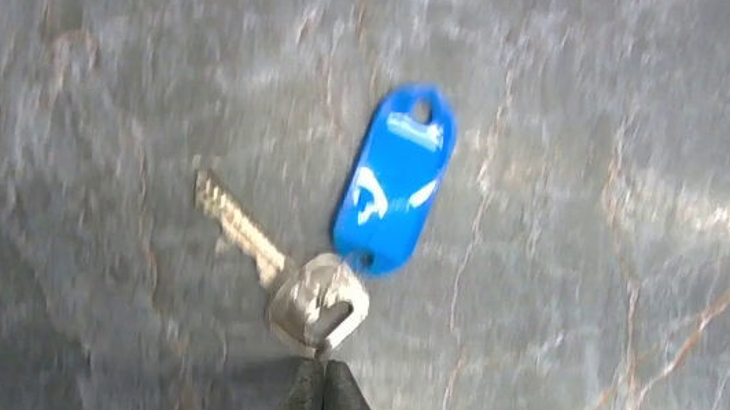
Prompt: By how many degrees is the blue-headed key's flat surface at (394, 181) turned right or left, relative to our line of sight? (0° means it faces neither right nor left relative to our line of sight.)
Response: Right by 20 degrees

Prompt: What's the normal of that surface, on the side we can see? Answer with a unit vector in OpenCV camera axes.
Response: [0.30, 0.00, -0.96]

